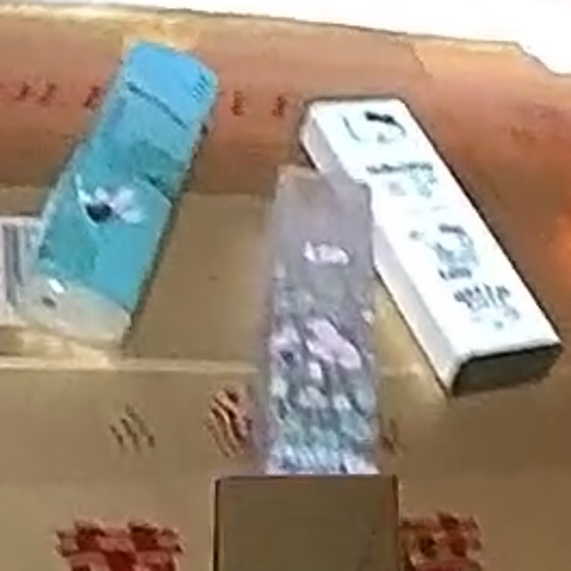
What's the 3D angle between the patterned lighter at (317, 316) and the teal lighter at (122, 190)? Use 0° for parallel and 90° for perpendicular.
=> 7 degrees
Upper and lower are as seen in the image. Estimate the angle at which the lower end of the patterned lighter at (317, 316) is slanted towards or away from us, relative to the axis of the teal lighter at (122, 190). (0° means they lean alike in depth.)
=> 0 degrees
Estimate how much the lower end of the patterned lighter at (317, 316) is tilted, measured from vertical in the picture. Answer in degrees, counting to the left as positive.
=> 2
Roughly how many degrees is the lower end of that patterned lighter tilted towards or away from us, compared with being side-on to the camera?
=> towards by 46 degrees
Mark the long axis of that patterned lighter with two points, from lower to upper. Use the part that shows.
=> (312, 475) and (323, 158)
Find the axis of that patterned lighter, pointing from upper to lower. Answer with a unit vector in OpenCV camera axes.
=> x=-0.04, y=0.69, z=-0.72
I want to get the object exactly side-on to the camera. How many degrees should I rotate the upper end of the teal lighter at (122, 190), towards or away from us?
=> turn it towards us by 48 degrees
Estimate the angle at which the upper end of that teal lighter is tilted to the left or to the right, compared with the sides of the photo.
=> right by 21 degrees
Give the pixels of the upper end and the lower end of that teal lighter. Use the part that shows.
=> (179, 49) and (67, 333)
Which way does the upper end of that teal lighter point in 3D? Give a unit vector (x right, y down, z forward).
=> x=0.16, y=-0.68, z=0.71
